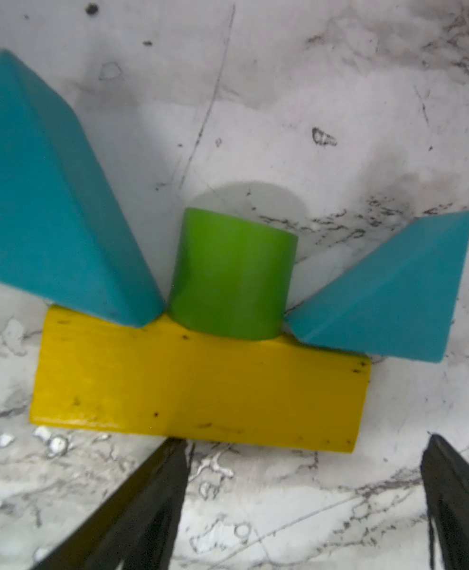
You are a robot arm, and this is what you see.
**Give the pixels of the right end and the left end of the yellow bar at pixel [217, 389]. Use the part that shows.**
[369, 408] and [28, 366]

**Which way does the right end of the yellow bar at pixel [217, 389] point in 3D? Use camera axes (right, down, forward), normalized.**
[0.98, 0.19, 0.02]

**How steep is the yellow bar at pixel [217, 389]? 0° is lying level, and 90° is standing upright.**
1°

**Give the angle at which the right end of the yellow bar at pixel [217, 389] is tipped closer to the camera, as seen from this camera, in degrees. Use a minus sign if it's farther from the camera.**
-2

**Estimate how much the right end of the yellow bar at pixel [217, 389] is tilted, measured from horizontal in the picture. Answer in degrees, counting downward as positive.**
7

